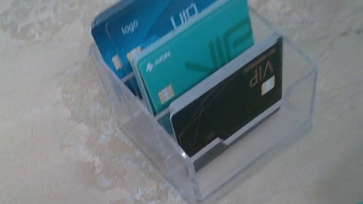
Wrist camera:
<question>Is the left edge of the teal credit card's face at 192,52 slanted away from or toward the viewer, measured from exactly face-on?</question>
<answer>Toward.</answer>
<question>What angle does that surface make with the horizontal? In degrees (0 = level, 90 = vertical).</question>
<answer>54 deg.</answer>
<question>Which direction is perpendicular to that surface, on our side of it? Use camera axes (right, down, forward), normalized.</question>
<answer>[0.54, 0.12, -0.83]</answer>
